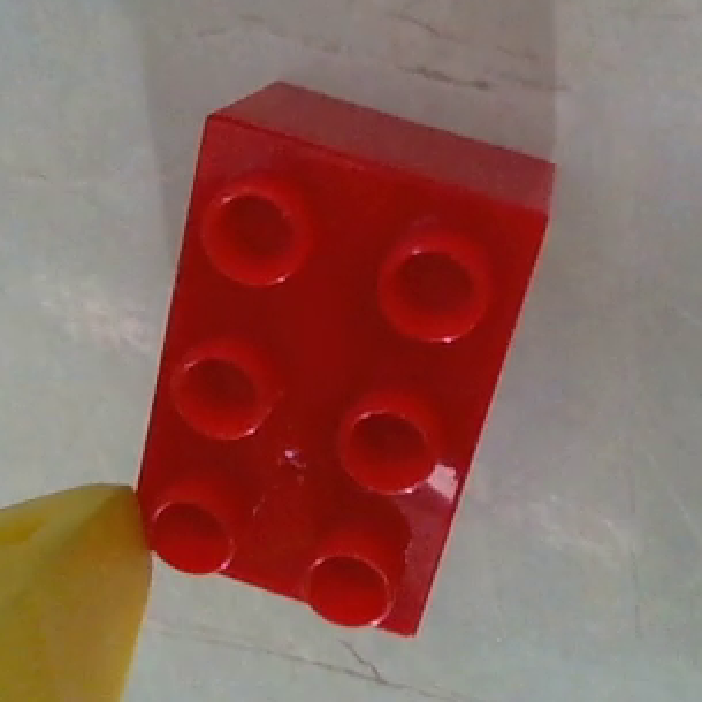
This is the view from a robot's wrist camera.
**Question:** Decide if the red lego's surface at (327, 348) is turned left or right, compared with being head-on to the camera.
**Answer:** Left

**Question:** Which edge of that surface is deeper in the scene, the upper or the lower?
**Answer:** The lower edge

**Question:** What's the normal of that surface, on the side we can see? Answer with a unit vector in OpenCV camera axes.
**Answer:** (-0.21, 0.45, -0.87)

